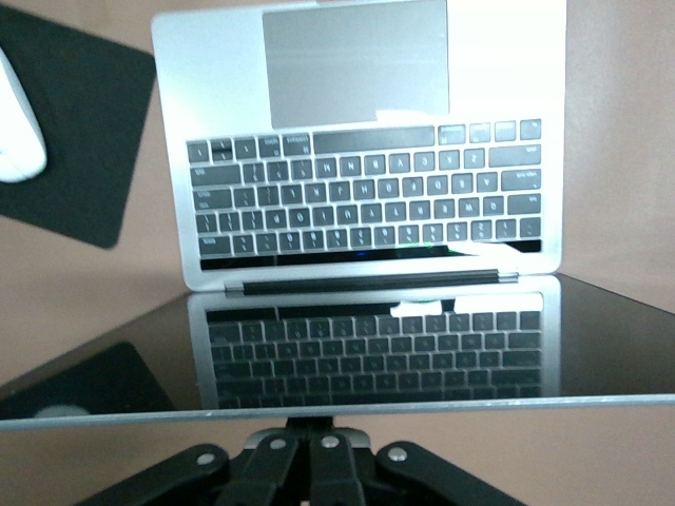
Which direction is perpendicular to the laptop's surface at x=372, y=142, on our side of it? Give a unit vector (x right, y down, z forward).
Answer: (-0.05, 0.16, -0.99)
